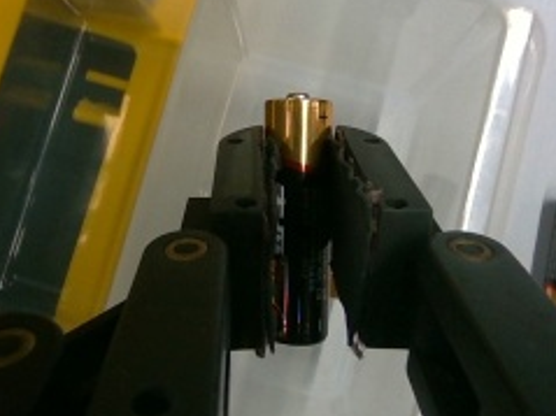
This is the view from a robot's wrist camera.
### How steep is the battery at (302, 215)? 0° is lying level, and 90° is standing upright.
3°.

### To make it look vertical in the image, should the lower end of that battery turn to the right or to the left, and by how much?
Turn it 1° to the right.

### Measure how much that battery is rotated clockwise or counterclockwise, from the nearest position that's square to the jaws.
2° clockwise.

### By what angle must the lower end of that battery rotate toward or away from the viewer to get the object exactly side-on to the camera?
Turn it 5° away from the viewer.

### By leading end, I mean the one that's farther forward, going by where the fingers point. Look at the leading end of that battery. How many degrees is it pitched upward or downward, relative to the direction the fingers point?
61° upward.

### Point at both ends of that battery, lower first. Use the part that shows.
(300, 343) and (303, 94)

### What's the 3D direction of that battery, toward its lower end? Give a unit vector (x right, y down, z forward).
(-0.03, 1.00, -0.09)

